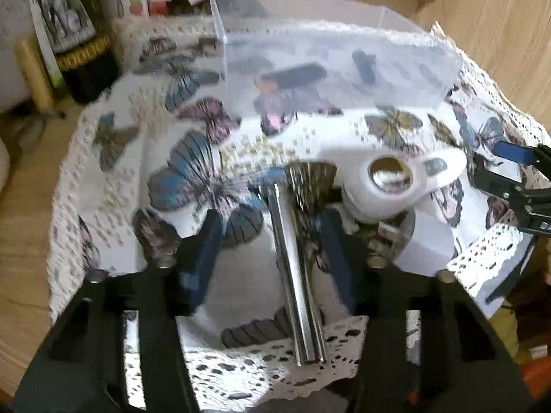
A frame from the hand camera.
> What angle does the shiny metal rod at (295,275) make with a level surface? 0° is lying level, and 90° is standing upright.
1°.
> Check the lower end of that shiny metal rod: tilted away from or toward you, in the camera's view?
Toward me.
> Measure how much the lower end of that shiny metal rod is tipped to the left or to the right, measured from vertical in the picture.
12° to the right.
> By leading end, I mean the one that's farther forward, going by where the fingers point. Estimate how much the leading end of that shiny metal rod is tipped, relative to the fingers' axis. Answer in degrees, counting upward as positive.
33
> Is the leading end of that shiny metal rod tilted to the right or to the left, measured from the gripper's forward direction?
To the left.
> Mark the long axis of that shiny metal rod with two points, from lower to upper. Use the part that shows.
(314,364) and (276,183)
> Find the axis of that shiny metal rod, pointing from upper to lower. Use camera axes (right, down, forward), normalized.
x=0.17, y=0.87, z=-0.47
